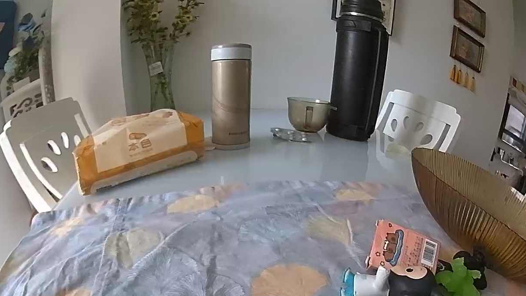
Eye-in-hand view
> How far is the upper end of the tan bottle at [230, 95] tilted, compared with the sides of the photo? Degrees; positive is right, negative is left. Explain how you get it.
Ends: upper [231, 43]; lower [230, 149]
Result: 1
